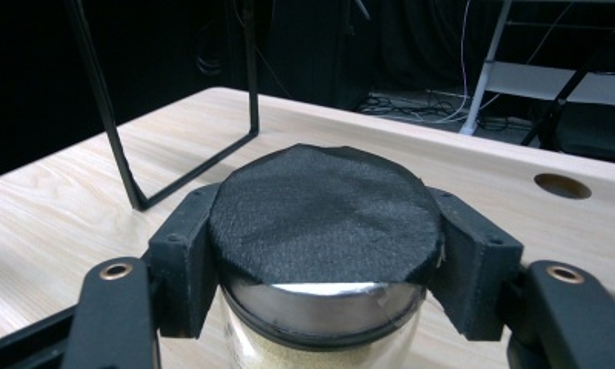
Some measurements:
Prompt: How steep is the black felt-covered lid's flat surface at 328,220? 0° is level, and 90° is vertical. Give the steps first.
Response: Normal (right, down, forward): [-0.04, -0.77, -0.64]
Up: [0.02, -0.84, -0.55]
Result: 8 deg

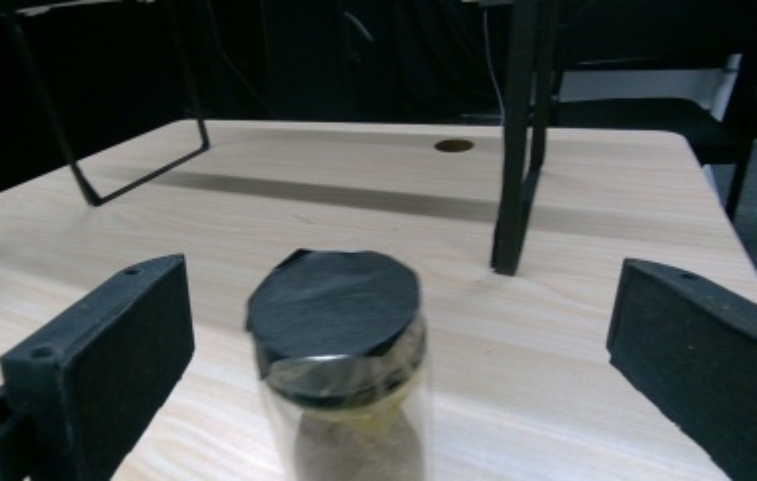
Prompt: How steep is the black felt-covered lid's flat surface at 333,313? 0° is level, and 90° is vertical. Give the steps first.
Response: Normal (right, down, forward): [-0.07, -0.84, -0.53]
Up: [-0.08, -0.86, -0.51]
Result: 2 deg

